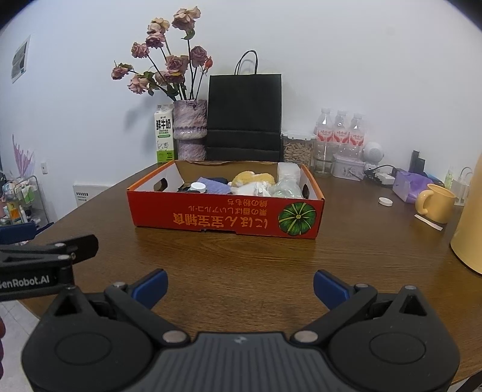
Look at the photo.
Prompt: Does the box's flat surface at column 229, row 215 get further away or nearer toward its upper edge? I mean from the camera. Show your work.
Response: Normal (right, down, forward): [-0.11, 0.42, -0.90]
Result: Nearer.

